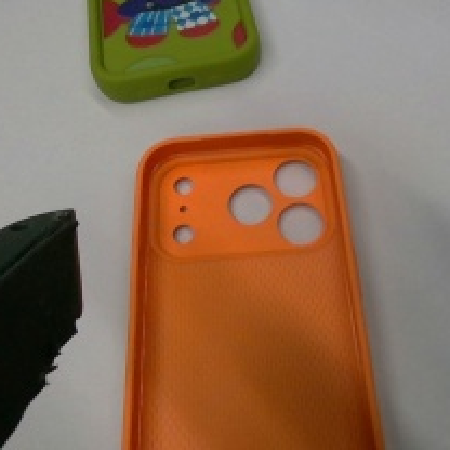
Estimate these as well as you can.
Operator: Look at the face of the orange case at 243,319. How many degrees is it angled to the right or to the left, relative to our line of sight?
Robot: 7° left
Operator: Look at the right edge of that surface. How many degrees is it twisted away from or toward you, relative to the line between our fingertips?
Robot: 6° toward
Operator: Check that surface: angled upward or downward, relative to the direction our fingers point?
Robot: up
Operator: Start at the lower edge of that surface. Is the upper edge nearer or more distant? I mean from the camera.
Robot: more distant
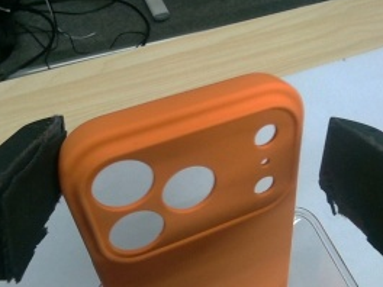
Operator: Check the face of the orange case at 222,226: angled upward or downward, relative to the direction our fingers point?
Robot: down
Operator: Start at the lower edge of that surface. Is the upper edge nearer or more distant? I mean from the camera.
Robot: nearer
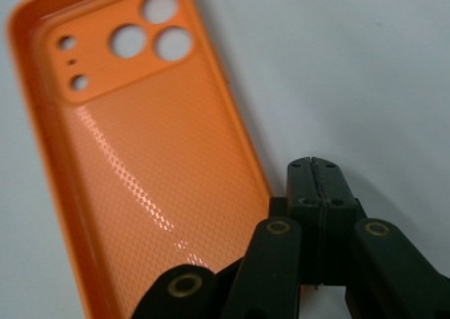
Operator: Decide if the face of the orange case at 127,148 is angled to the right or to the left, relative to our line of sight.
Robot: left
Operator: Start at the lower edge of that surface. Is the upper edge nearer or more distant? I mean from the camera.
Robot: more distant
